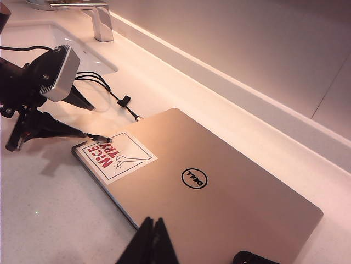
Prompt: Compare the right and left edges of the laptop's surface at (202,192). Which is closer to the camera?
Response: Left.

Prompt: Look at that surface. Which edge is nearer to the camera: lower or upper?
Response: Lower.

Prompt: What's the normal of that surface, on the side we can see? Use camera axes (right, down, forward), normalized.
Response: x=0.15, y=-0.78, z=-0.61

